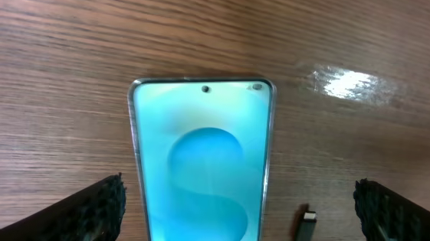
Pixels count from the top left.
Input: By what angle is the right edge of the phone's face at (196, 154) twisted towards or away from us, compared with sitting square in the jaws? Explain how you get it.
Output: Normal (right, down, forward): x=0.11, y=0.39, z=-0.91
Line between the fingertips: x=0.99, y=0.01, z=-0.12
Result: Away from us by 13 degrees
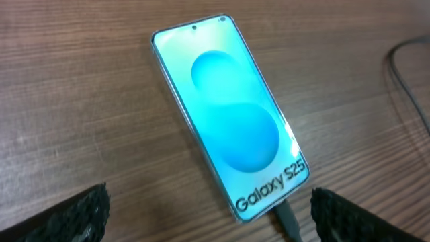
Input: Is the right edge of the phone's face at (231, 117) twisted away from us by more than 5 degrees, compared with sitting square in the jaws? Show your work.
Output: Normal (right, down, forward): x=0.29, y=-0.20, z=-0.94
Line between the fingertips: x=1.00, y=0.01, z=0.00
Result: Yep
